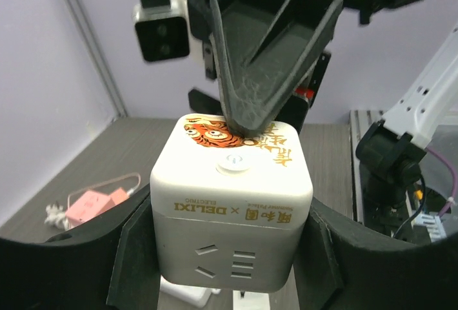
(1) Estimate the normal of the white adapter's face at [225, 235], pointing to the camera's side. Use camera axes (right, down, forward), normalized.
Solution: [-0.07, 0.51, -0.85]
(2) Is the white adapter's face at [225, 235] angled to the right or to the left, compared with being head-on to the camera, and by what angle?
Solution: to the left by 7°
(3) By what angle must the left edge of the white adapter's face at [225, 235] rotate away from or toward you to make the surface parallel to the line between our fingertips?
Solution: turn it toward me by 3°
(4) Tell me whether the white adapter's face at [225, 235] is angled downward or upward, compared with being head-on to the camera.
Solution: downward
